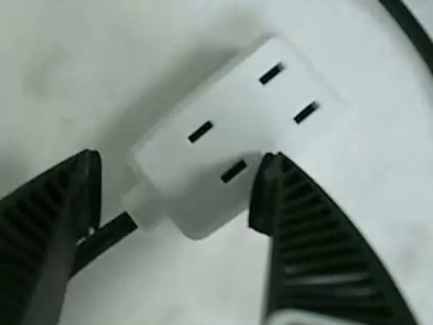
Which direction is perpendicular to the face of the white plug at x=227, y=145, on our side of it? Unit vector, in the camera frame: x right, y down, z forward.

[0.10, -0.02, -1.00]

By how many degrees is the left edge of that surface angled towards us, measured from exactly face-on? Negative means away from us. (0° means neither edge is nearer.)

7

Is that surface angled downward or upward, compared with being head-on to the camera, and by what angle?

upward by 3°

